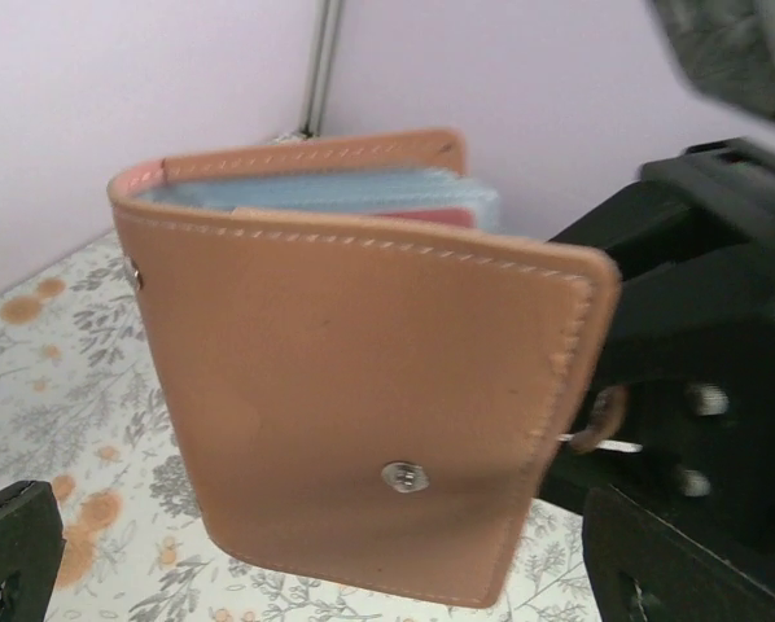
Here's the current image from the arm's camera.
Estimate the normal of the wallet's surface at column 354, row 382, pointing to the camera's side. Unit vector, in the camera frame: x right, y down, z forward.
[-0.22, 0.54, -0.81]
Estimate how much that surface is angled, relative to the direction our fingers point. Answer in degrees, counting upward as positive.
-9
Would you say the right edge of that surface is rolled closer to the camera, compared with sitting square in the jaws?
yes
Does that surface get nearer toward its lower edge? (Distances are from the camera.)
no
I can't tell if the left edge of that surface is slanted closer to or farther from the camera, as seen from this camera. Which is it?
farther from the camera
